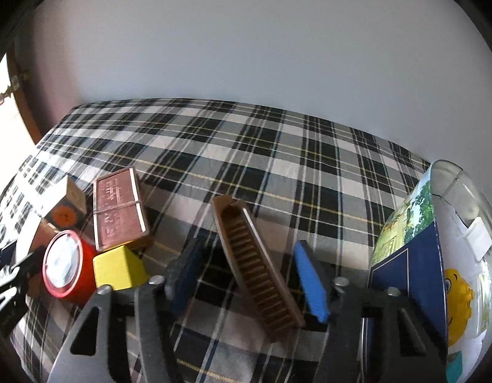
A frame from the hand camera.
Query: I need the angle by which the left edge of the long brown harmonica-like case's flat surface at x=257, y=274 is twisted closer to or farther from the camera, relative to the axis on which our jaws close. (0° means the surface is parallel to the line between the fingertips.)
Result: 4 degrees closer
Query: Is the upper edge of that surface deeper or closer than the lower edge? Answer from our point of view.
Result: Deeper
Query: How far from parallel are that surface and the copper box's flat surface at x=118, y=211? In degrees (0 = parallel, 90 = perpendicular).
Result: 4 degrees
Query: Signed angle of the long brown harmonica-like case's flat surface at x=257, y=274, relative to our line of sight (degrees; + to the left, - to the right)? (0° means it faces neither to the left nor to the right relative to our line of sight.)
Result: -7
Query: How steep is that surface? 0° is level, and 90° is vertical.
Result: 2 degrees
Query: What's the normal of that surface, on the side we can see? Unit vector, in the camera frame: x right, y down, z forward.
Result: [0.06, -0.63, -0.77]
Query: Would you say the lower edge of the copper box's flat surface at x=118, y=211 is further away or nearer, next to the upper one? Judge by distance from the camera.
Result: Nearer
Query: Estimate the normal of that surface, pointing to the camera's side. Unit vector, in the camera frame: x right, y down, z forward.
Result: [0.14, -0.63, -0.76]
